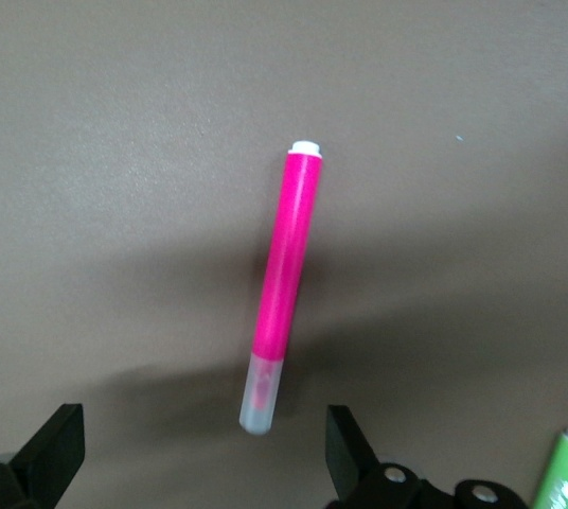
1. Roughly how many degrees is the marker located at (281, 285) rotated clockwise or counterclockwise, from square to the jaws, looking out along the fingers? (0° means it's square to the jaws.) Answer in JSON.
{"direction": "CW", "degrees": 10}
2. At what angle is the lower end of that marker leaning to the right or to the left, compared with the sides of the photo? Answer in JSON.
{"direction": "left", "degrees": 11}
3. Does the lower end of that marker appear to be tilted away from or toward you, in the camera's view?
Away
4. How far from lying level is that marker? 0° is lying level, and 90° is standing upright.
2°
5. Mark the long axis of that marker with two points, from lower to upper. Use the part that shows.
(253, 434) and (308, 141)
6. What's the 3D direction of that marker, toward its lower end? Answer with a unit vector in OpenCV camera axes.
[-0.18, 0.97, 0.14]
